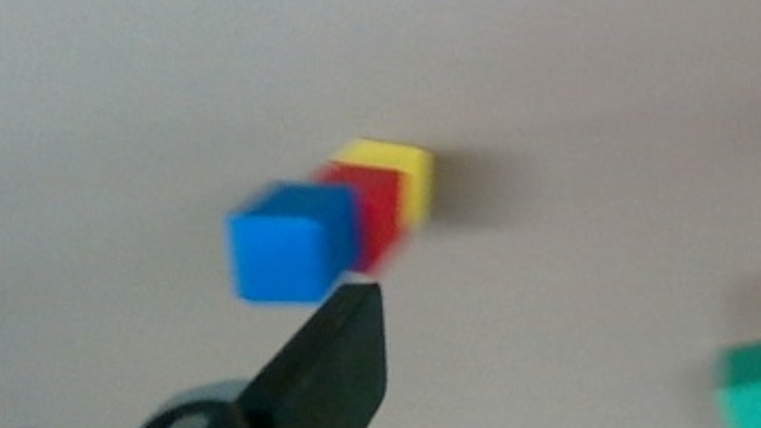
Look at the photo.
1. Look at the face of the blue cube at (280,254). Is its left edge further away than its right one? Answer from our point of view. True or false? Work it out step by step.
Normal (right, down, forward): x=-0.32, y=0.40, z=-0.86
Result: True
